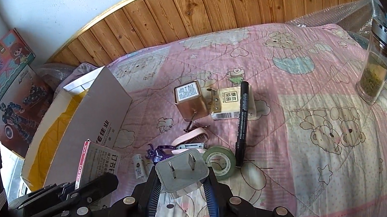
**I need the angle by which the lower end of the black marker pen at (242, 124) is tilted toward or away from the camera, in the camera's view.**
Toward by 20 degrees

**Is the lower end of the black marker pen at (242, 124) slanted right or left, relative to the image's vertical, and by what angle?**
Left by 5 degrees

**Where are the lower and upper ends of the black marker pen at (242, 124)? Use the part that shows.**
(237, 167) and (244, 81)

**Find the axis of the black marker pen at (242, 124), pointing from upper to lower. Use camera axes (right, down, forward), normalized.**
(-0.17, 0.92, -0.37)

